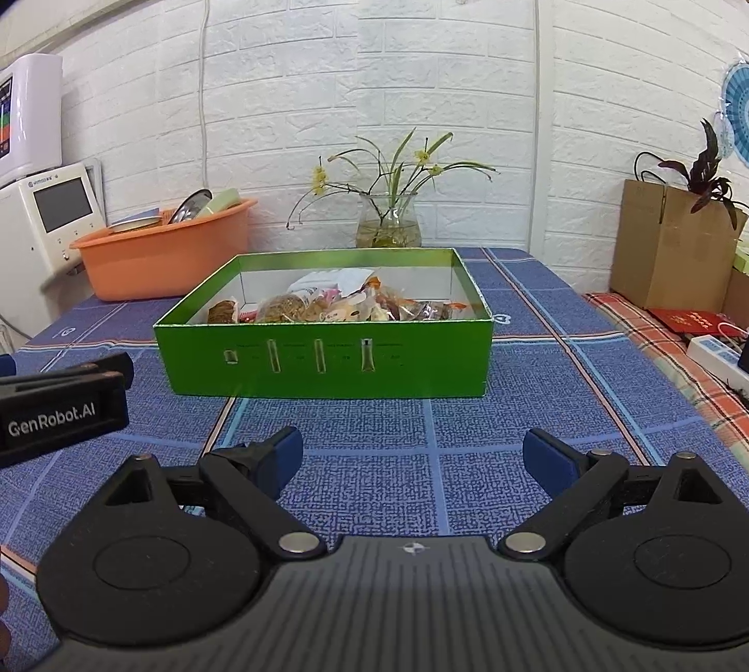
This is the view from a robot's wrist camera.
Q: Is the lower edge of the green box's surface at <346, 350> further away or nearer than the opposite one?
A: Further away.
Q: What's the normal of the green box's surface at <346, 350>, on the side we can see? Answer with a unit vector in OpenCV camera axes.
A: [-0.05, 0.48, -0.88]
